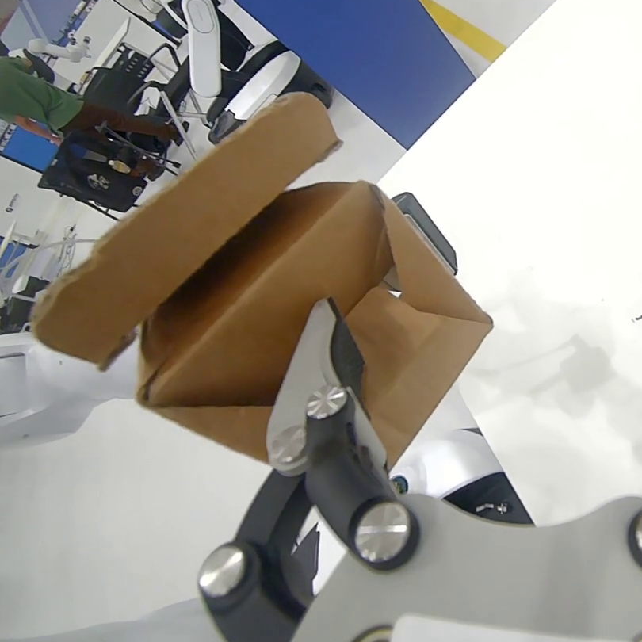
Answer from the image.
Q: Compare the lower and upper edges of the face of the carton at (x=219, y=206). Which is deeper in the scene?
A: the lower edge
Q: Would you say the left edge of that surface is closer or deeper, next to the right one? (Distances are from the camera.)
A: closer
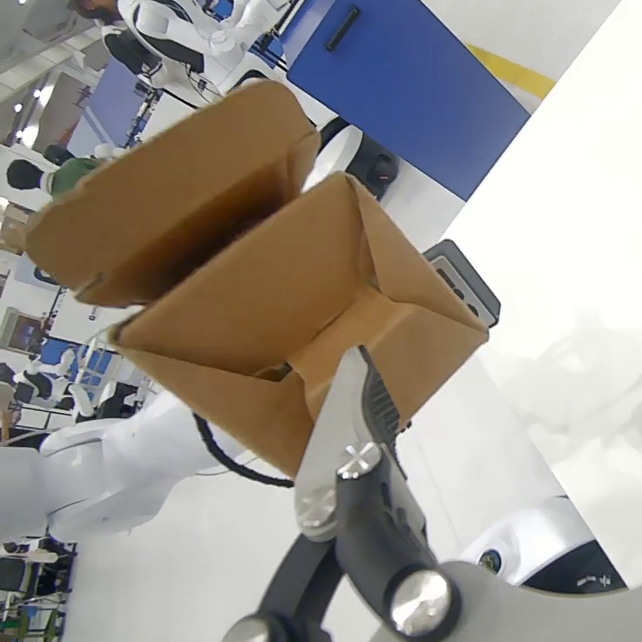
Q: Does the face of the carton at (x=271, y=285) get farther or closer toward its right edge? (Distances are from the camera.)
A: farther
